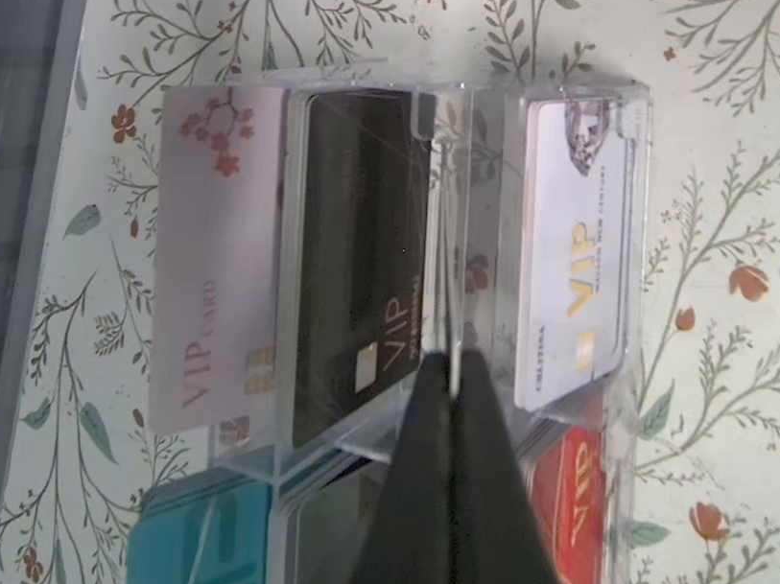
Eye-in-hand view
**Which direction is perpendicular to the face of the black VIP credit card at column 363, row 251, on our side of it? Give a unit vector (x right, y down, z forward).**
x=0.68, y=0.33, z=-0.65

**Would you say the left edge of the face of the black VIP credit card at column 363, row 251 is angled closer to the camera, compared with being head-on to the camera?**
Yes.

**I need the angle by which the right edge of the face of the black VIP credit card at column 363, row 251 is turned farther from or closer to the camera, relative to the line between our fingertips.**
Farther by 47 degrees.

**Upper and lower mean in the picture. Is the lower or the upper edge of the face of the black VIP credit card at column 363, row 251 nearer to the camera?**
Upper.

